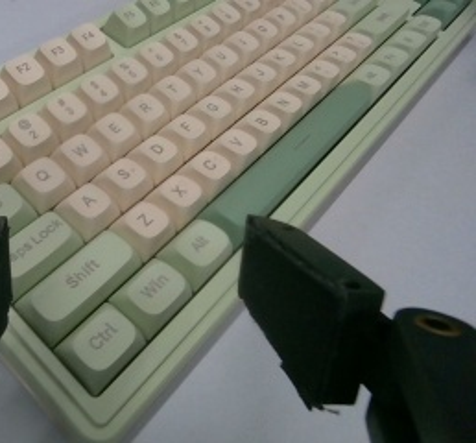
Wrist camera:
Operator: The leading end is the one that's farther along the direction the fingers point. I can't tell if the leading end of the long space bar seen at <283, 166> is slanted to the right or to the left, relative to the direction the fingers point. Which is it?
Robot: to the right
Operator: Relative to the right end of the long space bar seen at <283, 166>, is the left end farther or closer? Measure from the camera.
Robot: closer
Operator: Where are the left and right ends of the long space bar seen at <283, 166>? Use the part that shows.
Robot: <213, 231> and <368, 87>
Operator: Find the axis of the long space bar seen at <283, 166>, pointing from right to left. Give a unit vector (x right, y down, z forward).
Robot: (-0.54, 0.54, -0.65)
